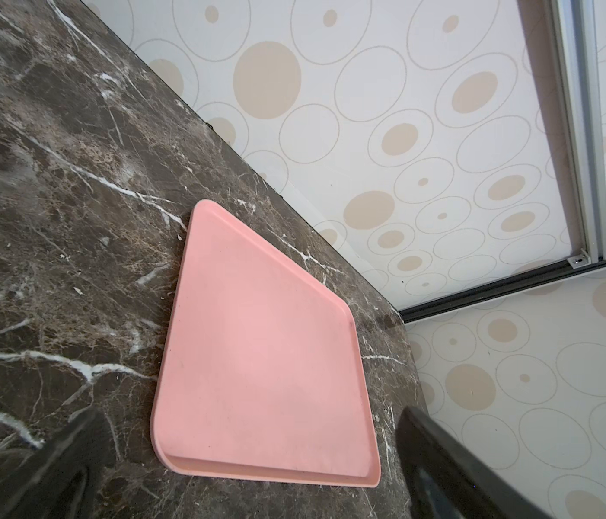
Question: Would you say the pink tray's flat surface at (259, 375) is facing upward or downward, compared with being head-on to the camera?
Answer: Upward

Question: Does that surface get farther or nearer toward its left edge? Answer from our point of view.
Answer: Nearer

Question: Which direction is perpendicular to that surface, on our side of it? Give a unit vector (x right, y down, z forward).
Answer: x=0.81, y=-0.39, z=-0.44

